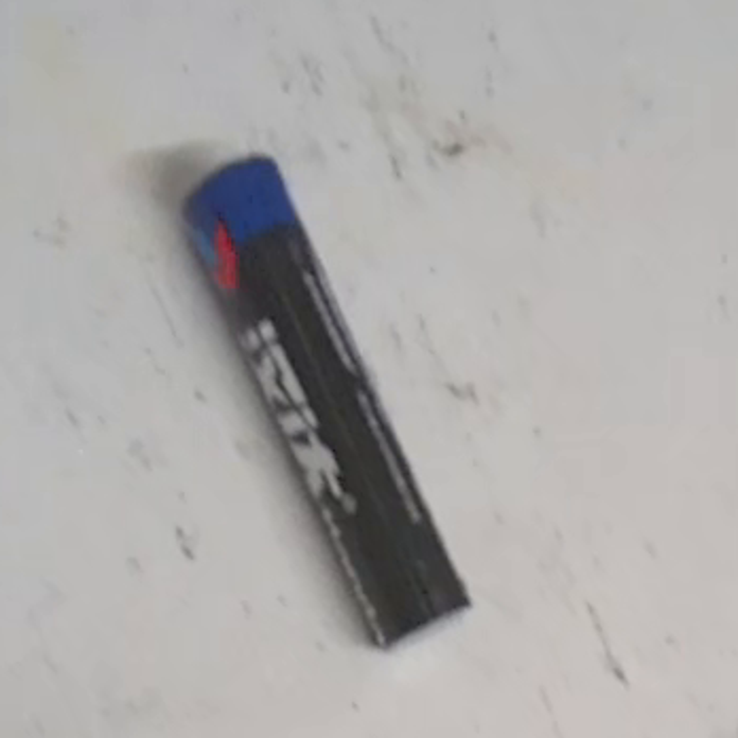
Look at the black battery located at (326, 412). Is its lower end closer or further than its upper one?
closer
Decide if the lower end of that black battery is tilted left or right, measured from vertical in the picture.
right
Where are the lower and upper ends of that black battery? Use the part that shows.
(423, 629) and (218, 170)
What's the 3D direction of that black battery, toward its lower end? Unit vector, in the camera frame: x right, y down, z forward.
[0.43, 0.88, -0.21]
